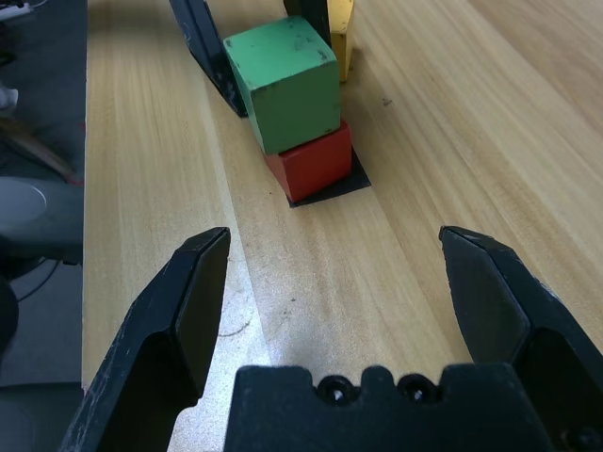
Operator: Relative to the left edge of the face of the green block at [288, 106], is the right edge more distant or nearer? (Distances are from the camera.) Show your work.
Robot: Normal (right, down, forward): x=0.39, y=0.76, z=-0.53
Result: more distant
